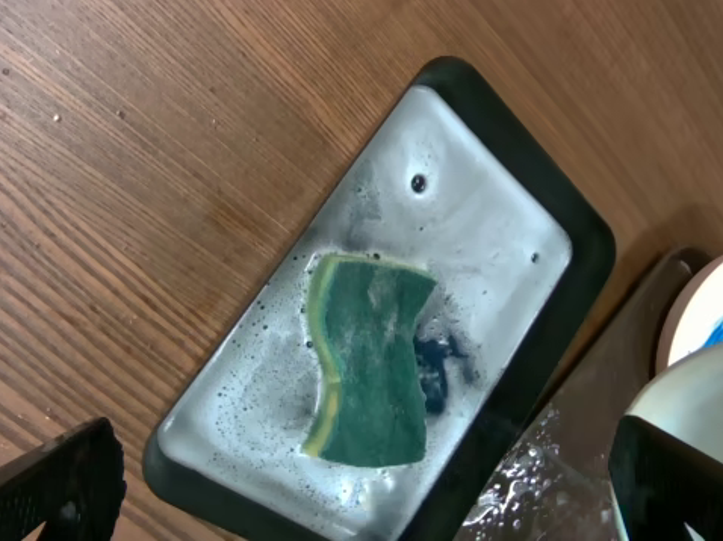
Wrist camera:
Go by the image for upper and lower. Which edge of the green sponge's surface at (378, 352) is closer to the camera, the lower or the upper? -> The upper edge.
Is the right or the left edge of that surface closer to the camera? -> The left edge.
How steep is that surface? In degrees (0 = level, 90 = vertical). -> 5 deg.
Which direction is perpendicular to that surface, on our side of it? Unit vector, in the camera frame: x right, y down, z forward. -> (0.32, 0.08, -0.94)
